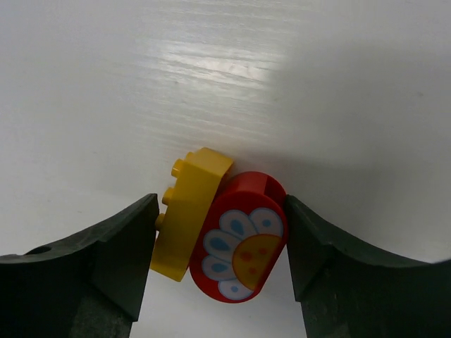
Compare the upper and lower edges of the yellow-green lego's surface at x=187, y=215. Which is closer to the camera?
upper

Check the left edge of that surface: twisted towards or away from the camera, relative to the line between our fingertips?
away

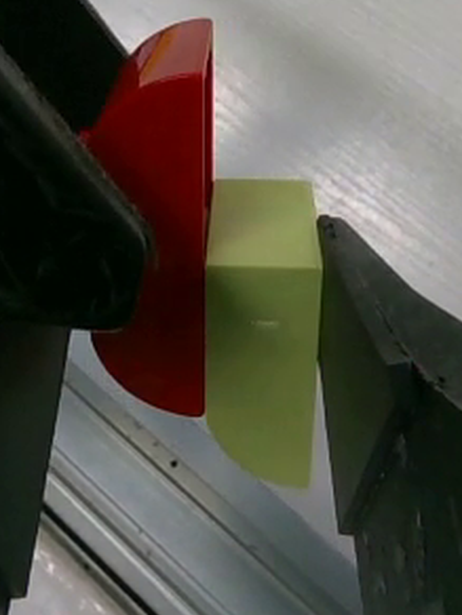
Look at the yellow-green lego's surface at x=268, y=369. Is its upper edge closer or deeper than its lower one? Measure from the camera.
closer

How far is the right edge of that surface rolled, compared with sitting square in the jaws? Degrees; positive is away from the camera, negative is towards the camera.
-1

